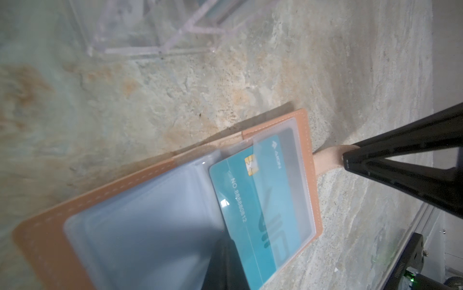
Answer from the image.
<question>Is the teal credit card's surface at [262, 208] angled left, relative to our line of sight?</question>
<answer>no</answer>
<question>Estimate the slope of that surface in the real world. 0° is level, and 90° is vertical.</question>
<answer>2°</answer>
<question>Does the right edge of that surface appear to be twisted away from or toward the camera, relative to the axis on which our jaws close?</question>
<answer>away</answer>
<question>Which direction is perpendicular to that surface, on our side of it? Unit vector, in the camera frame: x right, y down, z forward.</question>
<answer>[0.55, 0.04, -0.83]</answer>
